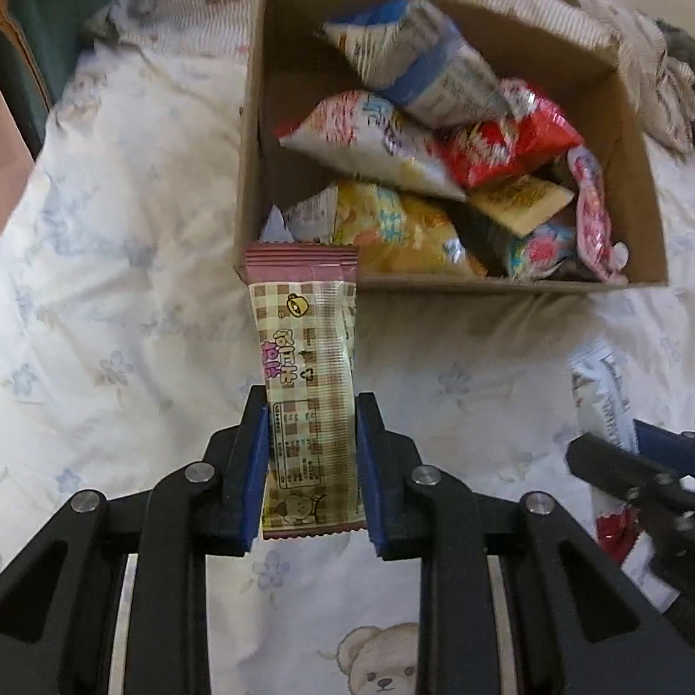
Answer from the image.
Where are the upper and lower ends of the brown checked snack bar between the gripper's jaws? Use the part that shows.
(306, 242) and (317, 536)
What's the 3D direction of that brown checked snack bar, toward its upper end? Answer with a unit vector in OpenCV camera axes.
x=-0.06, y=-0.98, z=0.17
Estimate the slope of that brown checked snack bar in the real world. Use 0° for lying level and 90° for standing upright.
13°
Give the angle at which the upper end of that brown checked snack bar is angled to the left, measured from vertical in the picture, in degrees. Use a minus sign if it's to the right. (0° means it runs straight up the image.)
2
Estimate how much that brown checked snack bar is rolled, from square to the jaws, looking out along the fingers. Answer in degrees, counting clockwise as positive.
-2
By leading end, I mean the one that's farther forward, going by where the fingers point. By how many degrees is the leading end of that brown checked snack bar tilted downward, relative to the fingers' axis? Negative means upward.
-58
